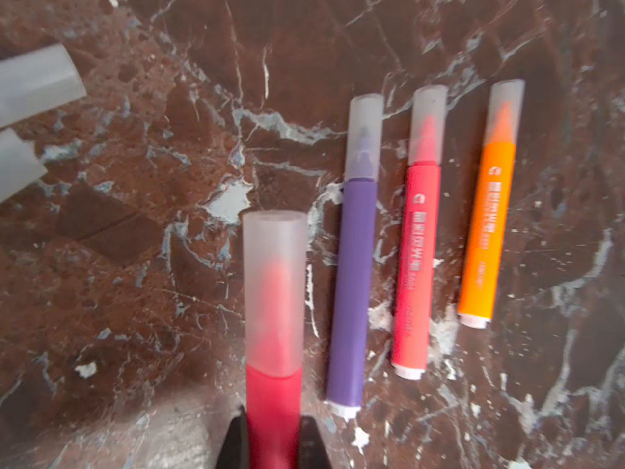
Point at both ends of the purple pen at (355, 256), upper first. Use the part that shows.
(367, 94) and (343, 418)
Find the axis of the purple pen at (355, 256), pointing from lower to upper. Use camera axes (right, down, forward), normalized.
[0.08, -0.99, 0.10]
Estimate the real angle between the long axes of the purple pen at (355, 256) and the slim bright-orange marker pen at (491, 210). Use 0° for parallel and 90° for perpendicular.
8 degrees.
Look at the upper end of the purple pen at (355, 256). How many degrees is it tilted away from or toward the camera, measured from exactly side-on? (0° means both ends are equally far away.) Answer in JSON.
{"direction": "away", "degrees": 3}
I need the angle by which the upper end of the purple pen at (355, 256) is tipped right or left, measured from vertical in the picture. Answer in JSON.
{"direction": "right", "degrees": 4}
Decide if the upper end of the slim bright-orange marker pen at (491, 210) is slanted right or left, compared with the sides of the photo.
Right.
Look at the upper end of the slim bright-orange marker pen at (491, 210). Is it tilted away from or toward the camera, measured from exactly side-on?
Away.
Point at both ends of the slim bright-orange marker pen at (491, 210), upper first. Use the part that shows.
(510, 80) and (473, 327)
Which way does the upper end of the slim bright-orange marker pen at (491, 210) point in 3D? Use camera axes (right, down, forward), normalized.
[0.21, -0.96, 0.17]
